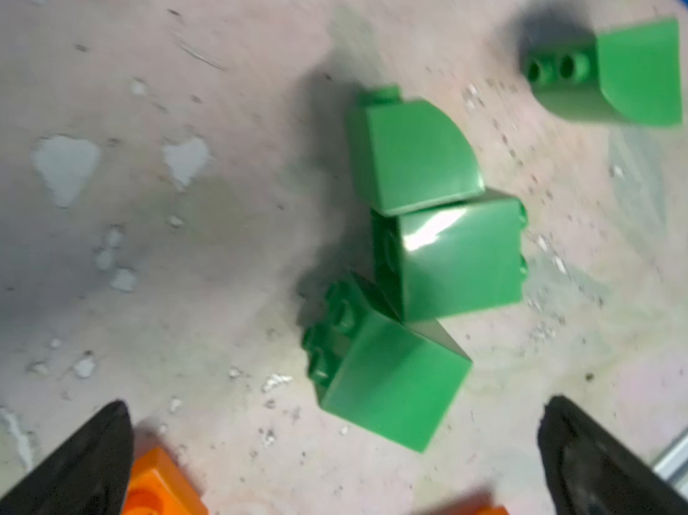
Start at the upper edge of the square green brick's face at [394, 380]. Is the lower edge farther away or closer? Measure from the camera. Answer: Farther away.
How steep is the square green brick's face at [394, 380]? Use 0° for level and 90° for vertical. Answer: 1°.
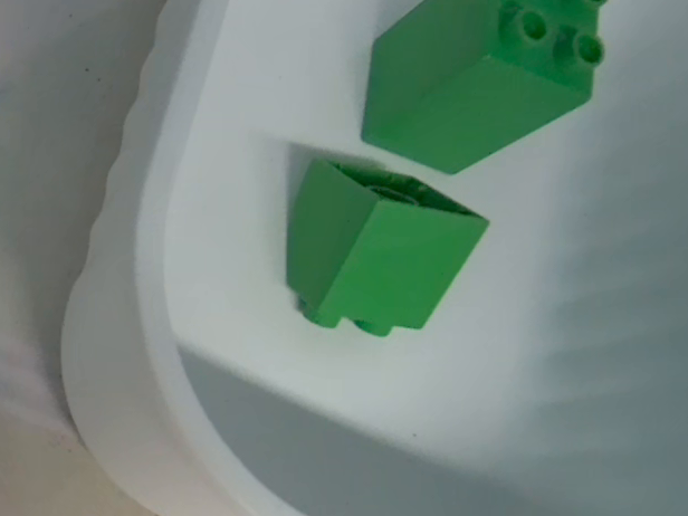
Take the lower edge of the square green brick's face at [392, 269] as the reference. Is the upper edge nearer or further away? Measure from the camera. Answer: Nearer.
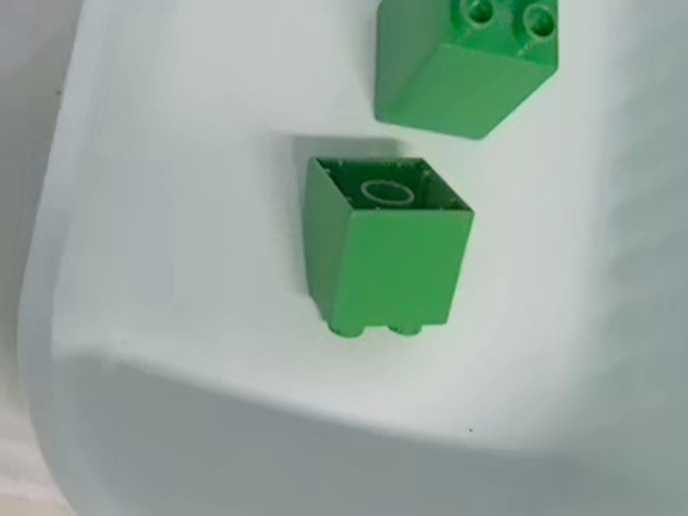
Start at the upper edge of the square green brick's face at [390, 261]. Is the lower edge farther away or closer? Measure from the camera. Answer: Farther away.
